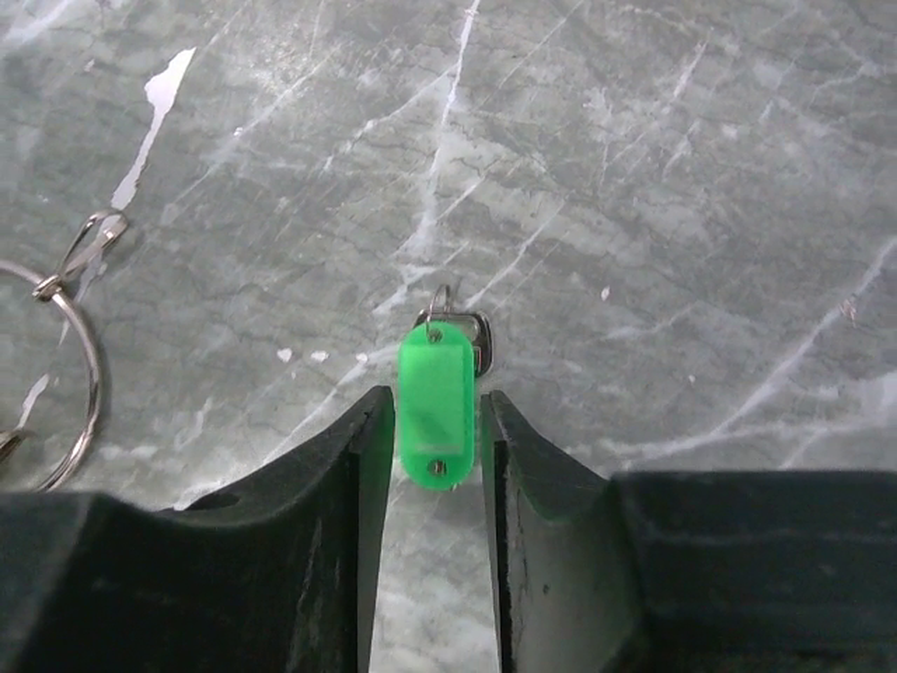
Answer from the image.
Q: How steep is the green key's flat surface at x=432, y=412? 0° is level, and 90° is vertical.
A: 5 degrees
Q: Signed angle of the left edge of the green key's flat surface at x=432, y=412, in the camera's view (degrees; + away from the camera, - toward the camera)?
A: 7
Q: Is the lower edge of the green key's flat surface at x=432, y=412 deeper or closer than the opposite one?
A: Deeper
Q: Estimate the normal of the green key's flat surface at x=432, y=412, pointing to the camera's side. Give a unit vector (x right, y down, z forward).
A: (-0.08, 0.11, -0.99)
